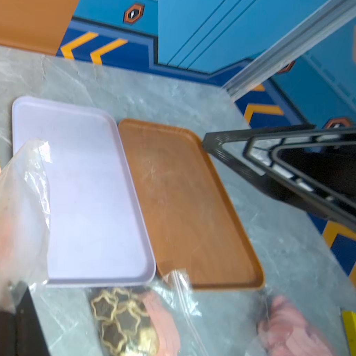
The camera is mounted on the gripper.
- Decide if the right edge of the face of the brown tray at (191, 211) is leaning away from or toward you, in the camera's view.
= Away from me.
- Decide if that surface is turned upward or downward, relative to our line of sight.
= Upward.
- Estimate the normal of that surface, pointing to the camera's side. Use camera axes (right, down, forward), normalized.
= x=0.69, y=-0.44, z=-0.57
